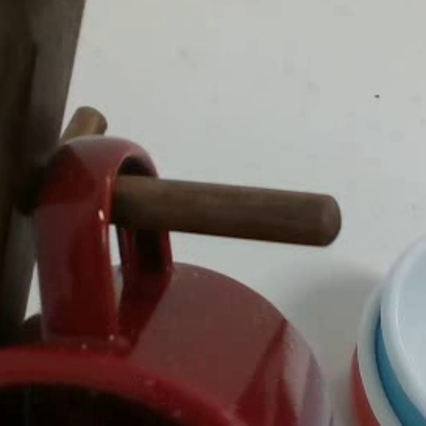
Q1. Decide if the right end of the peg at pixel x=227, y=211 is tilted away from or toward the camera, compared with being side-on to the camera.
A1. Toward.

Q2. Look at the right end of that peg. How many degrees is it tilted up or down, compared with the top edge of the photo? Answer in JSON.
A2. {"direction": "down", "degrees": 6}

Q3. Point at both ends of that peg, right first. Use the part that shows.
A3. x=341, y=224 and x=113, y=199

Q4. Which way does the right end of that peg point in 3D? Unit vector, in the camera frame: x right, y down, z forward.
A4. [0.93, 0.10, -0.36]

